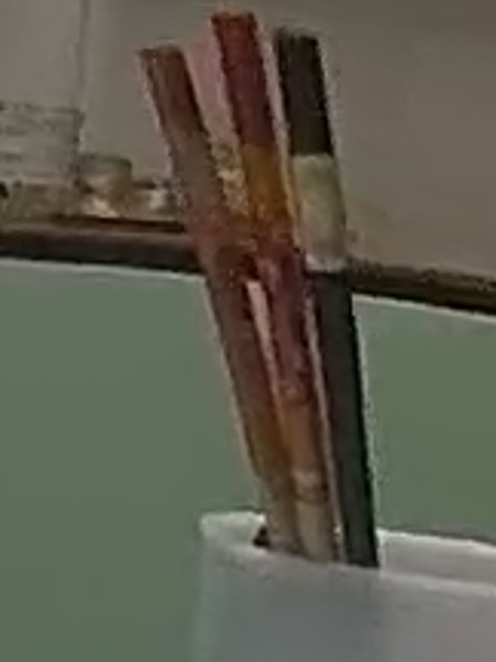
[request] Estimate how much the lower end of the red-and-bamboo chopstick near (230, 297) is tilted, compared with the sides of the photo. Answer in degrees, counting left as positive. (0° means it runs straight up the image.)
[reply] -15
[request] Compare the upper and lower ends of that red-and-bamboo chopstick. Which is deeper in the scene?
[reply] Lower.
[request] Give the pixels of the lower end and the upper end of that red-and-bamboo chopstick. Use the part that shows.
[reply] (294, 555) and (160, 45)
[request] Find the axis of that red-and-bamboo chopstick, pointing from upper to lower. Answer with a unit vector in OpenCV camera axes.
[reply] (0.19, 0.89, 0.41)
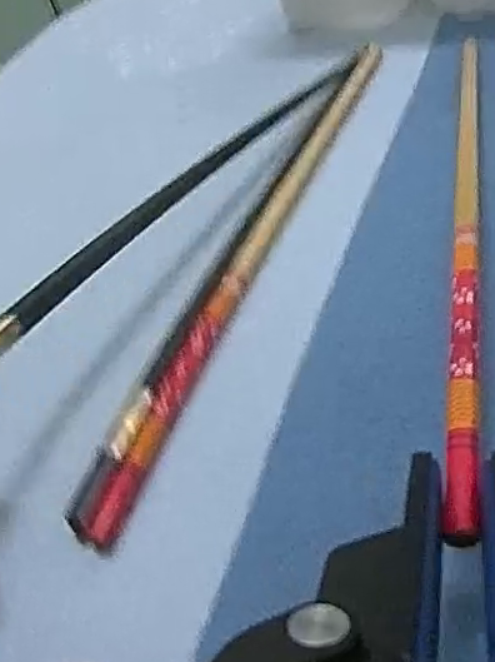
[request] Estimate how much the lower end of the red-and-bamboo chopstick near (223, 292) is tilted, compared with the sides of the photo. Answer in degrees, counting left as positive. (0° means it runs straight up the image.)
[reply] 31
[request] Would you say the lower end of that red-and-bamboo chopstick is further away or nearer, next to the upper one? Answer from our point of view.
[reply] Nearer.
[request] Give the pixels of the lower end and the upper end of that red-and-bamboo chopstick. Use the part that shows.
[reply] (84, 543) and (380, 49)
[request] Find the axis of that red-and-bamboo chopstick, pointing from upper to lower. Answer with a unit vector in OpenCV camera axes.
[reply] (-0.39, 0.71, -0.59)
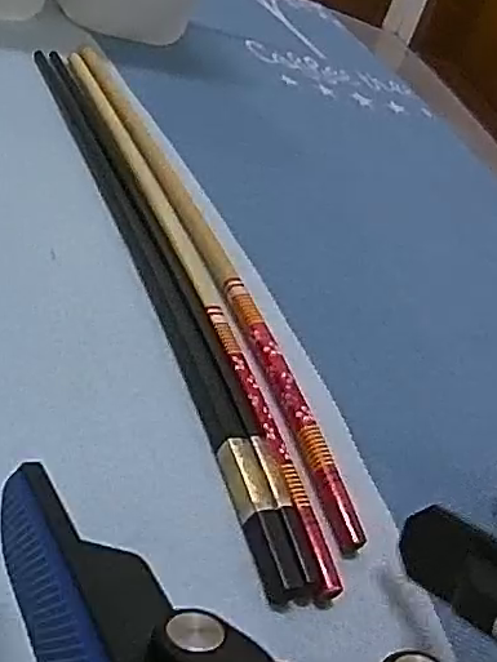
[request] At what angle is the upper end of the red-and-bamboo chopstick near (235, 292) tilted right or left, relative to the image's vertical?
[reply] Left by 29°.
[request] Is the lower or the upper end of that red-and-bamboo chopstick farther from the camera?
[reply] Upper.
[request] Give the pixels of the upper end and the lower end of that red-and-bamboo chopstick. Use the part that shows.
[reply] (85, 48) and (357, 549)
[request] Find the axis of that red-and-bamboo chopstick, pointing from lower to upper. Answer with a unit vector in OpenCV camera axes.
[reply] (-0.40, -0.72, 0.57)
